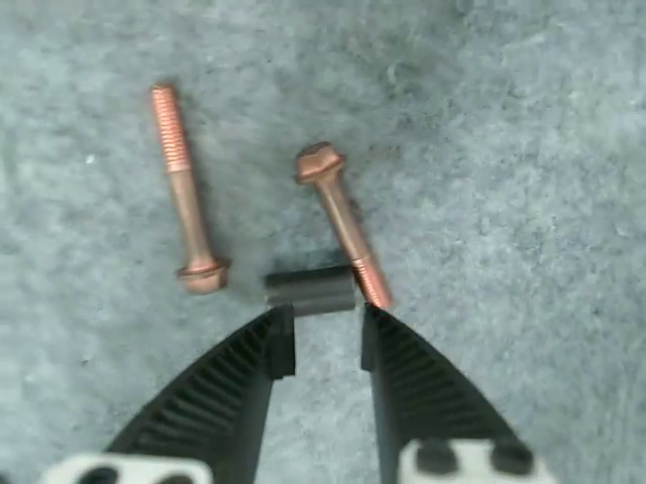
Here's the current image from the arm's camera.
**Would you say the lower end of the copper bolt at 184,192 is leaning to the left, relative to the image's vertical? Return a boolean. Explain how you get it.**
Ends: lower 207,292; upper 160,84
Result: False

